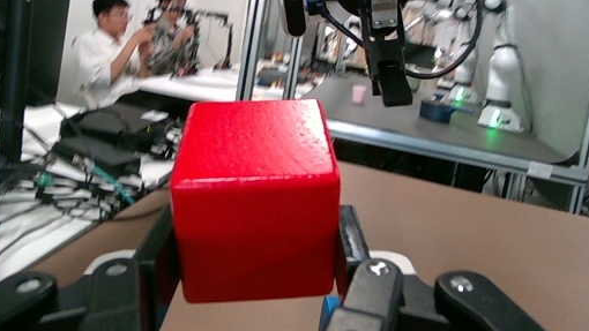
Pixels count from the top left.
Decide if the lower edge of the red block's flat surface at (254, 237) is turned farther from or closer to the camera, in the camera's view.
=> Farther from the camera
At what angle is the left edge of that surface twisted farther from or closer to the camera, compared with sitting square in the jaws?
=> 3° closer to the camera
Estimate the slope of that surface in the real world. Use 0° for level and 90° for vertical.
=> 74°
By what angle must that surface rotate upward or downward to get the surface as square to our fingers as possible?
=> Turn it 16° upward
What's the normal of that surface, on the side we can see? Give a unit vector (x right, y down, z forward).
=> x=0.08, y=0.56, z=-0.83
